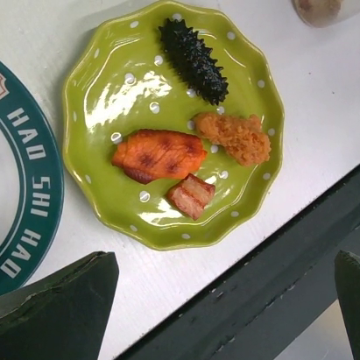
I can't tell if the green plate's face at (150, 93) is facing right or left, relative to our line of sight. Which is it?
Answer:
Right.
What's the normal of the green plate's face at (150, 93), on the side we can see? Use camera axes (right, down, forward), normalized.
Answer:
[0.42, 0.10, -0.90]
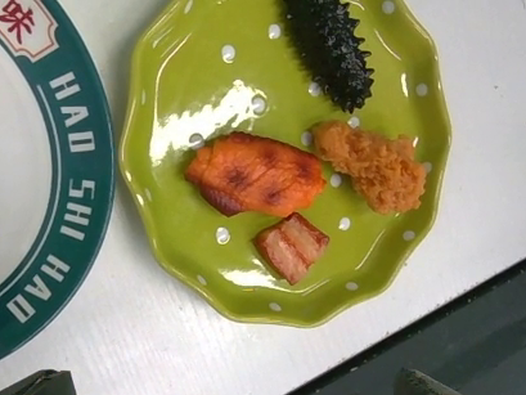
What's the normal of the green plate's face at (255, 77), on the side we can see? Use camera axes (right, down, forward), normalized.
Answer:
[0.43, 0.05, -0.90]
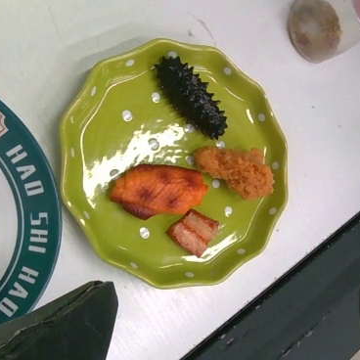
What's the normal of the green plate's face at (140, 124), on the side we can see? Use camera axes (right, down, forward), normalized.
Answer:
[0.39, -0.06, -0.92]
